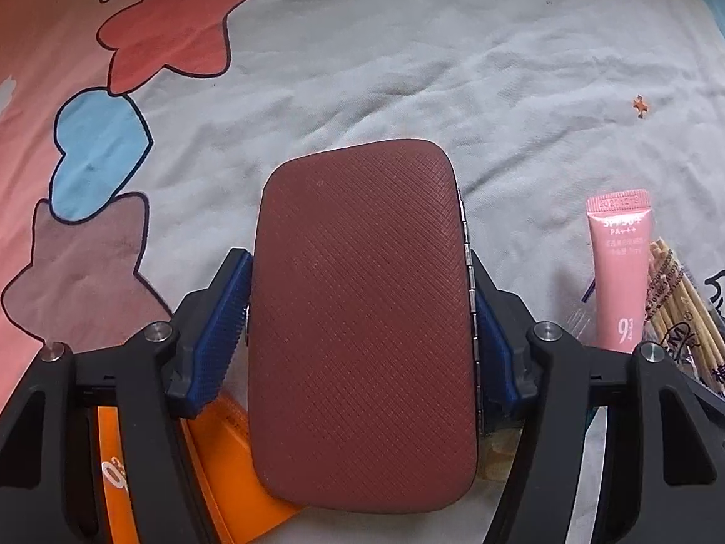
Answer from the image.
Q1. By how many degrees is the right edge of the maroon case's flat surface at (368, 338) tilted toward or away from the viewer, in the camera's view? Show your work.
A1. Normal (right, down, forward): [-0.25, -0.19, -0.95]
Result: 13° toward

